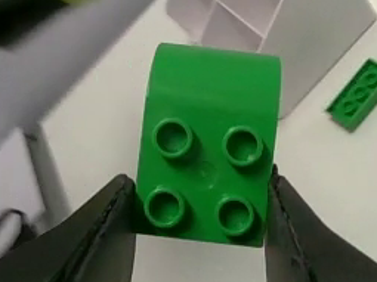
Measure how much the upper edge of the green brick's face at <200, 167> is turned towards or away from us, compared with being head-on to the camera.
3 degrees towards us

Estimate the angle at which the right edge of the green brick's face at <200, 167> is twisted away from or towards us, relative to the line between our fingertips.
1 degree towards us

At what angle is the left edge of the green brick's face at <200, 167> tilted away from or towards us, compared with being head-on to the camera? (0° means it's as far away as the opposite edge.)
4 degrees away from us

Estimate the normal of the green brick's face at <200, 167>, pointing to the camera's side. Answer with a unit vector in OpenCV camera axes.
x=-0.08, y=0.00, z=-1.00

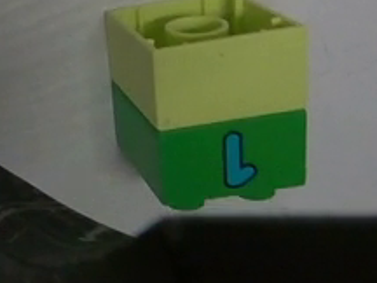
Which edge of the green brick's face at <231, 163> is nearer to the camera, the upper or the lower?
The upper edge

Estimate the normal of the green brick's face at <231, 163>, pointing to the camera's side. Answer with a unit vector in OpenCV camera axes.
x=0.38, y=0.44, z=-0.81

